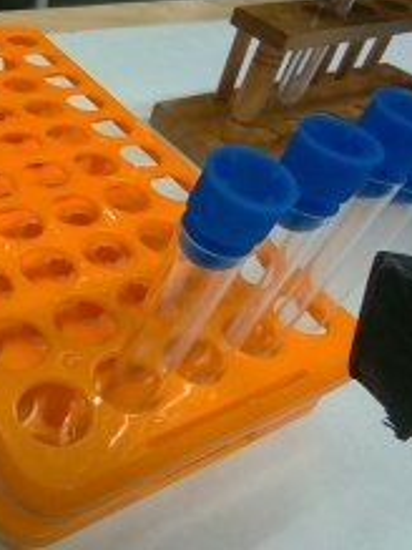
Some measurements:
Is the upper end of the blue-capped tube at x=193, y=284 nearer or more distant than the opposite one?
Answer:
nearer
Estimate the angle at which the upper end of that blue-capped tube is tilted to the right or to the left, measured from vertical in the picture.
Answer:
right by 29°
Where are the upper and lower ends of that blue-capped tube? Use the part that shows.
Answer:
x=265, y=154 and x=123, y=409
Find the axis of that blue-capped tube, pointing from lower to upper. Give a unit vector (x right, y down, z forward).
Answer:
[0.32, -0.57, -0.76]
